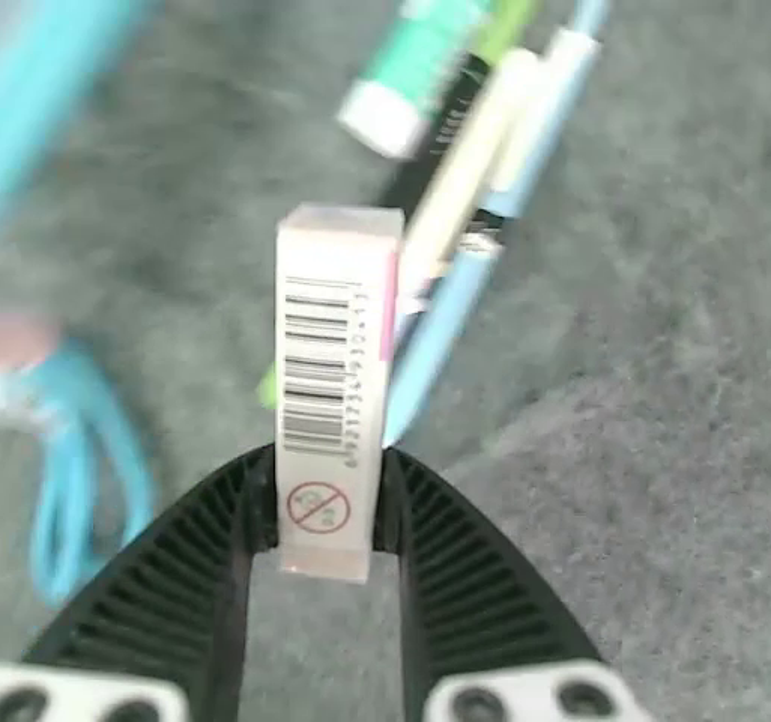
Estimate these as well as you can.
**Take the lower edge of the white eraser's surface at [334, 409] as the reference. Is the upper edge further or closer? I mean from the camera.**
closer

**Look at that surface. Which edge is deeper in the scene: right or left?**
the left edge

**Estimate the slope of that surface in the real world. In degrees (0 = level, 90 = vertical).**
18°

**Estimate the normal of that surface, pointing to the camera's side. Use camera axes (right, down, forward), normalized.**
x=-0.07, y=0.48, z=-0.88

